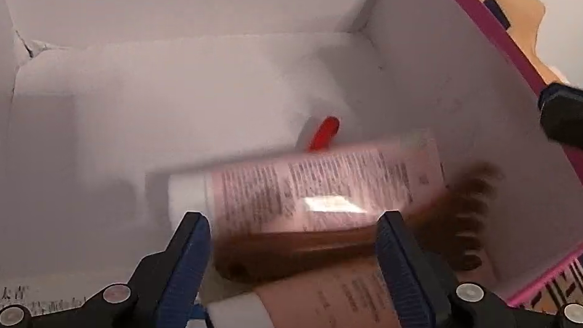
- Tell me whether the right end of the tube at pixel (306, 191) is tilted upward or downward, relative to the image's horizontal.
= up
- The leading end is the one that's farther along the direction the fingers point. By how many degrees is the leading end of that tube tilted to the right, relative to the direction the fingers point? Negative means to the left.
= 75
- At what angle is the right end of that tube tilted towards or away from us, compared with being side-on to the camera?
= 18° away
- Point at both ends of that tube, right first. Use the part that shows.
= (442, 168) and (168, 208)
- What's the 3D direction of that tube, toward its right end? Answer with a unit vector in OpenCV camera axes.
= (0.96, -0.12, 0.24)
